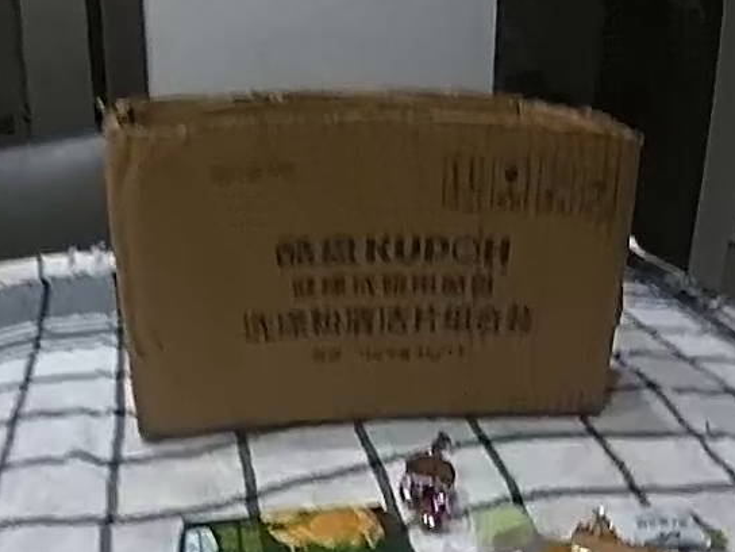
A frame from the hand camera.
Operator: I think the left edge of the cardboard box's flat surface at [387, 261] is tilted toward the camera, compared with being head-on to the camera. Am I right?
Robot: yes
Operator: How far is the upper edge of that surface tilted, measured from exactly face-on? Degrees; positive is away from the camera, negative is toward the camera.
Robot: -18
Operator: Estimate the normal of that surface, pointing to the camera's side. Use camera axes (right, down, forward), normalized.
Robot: (0.19, 0.32, -0.93)
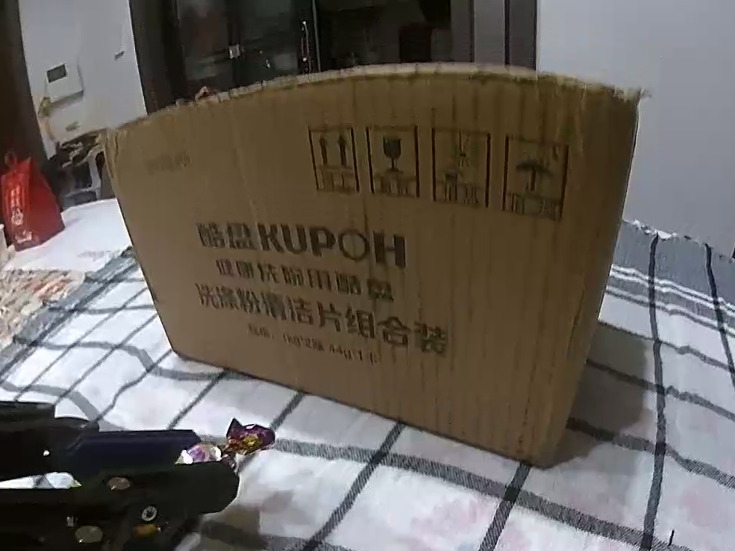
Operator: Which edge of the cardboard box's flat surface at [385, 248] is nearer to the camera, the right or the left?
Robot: the right edge
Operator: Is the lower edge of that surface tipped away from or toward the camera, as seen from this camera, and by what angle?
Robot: away from the camera by 27°
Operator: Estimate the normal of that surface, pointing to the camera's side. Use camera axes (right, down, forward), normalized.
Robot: (-0.49, 0.45, -0.75)
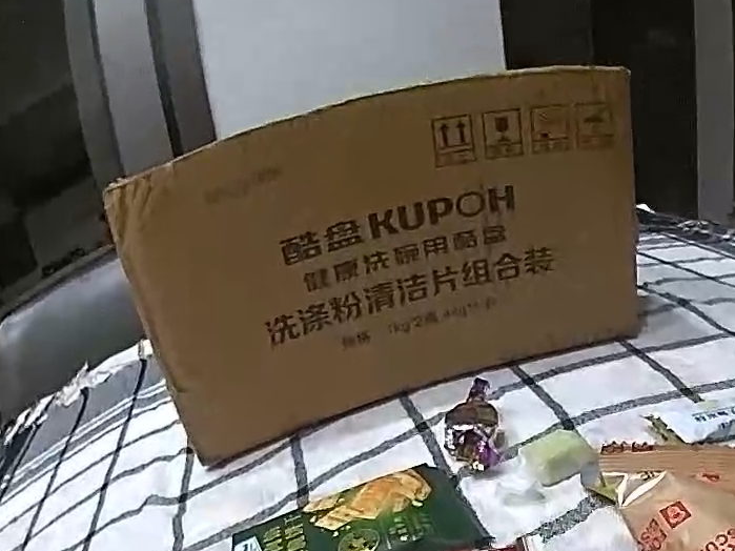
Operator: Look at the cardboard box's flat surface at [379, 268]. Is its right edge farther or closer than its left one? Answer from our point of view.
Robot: farther
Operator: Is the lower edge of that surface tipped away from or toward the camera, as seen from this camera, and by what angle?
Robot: away from the camera by 12°
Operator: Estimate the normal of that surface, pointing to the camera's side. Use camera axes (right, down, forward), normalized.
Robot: (0.14, 0.22, -0.97)
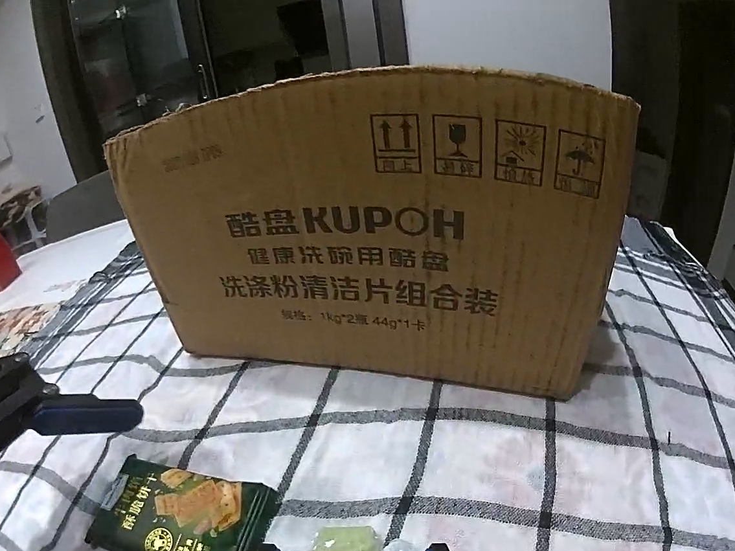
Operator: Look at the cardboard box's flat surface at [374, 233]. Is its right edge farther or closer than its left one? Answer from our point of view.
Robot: closer
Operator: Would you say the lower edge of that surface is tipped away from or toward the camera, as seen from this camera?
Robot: away from the camera
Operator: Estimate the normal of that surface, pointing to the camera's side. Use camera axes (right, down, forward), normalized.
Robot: (-0.26, 0.50, -0.83)
